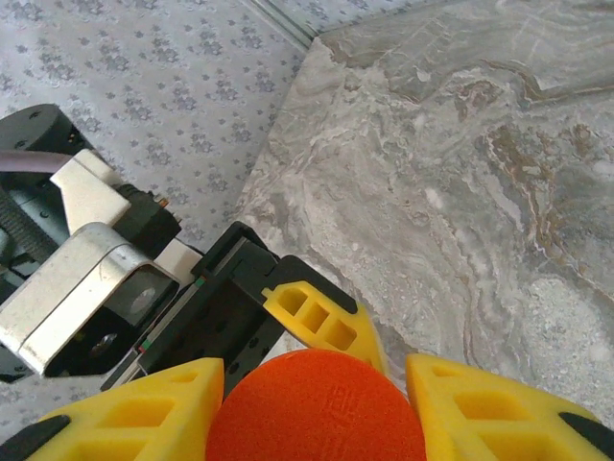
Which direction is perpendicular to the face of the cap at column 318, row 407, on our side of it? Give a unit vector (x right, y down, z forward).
[-0.02, -0.49, -0.87]
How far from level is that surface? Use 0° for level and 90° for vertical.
46 deg
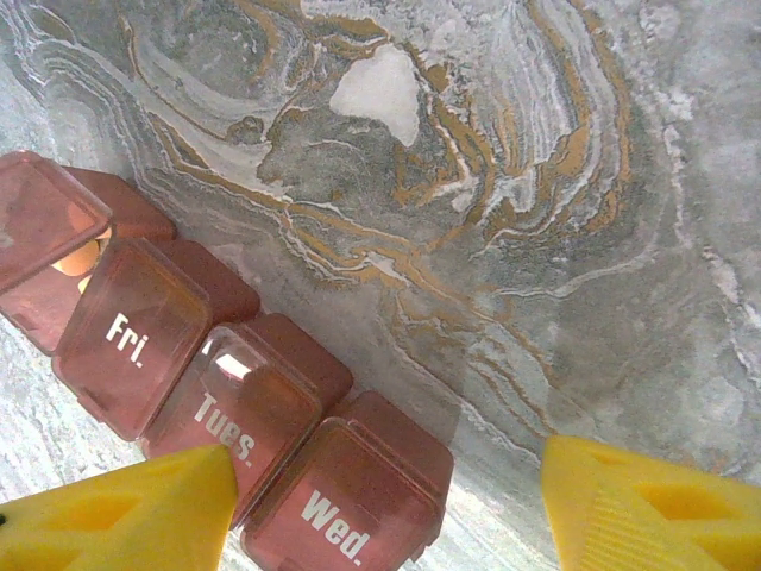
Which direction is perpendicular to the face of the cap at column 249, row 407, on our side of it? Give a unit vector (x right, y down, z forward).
[-0.17, -0.01, -0.98]
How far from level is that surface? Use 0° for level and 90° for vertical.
9 deg
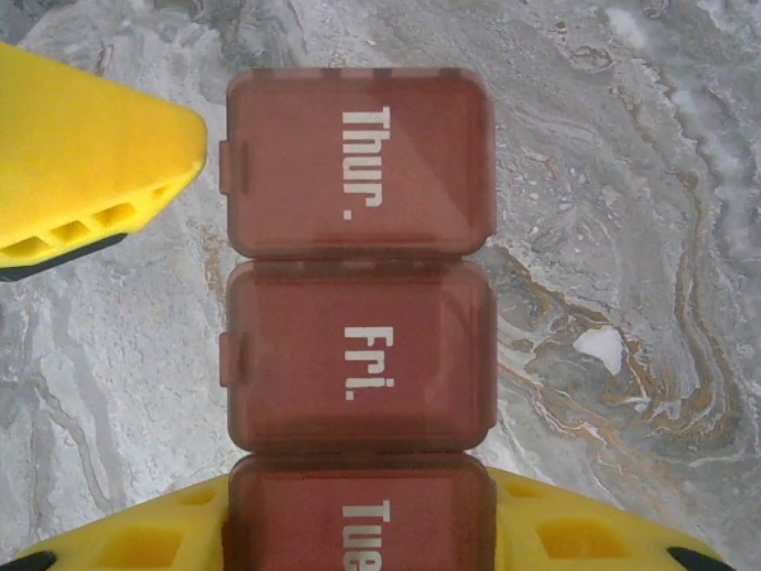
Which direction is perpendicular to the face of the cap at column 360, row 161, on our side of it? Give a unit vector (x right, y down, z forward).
[0.05, -0.04, -1.00]
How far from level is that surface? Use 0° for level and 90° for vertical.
26 deg
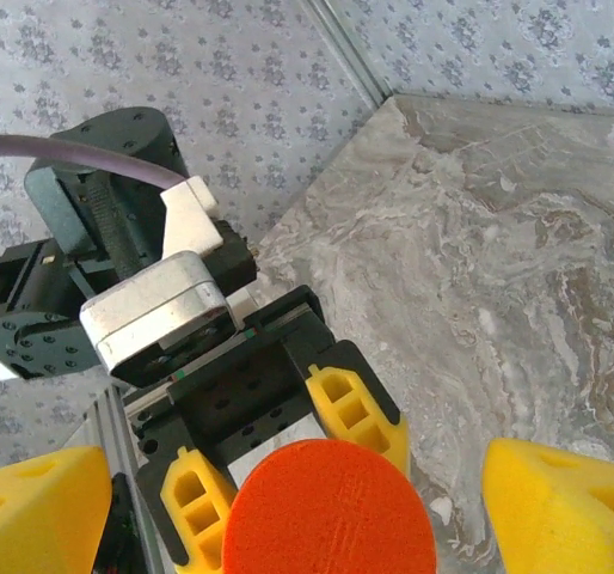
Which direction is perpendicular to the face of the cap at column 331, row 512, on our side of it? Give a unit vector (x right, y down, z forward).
[0.07, -0.40, -0.91]
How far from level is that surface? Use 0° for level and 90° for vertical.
43 deg
